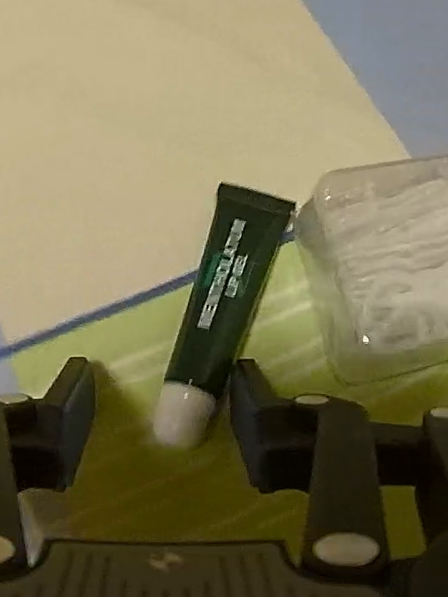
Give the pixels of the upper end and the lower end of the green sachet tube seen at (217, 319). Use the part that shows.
(261, 191) and (170, 446)
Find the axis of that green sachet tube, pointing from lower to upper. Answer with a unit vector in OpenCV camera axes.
[0.32, -0.94, -0.14]
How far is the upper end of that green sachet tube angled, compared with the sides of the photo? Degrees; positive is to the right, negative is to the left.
20
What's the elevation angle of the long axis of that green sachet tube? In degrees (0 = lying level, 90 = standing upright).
28°
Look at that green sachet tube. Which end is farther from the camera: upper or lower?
lower
